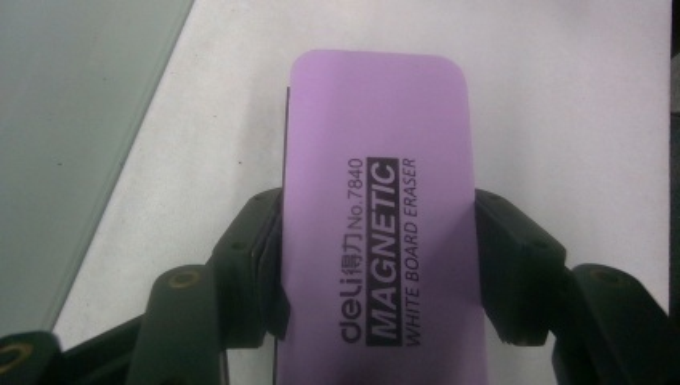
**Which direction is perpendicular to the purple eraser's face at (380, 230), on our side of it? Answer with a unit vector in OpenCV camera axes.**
(0.10, -0.21, -0.97)

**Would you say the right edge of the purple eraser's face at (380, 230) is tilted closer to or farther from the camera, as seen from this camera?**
farther

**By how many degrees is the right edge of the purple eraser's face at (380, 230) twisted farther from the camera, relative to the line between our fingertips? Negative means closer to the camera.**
6

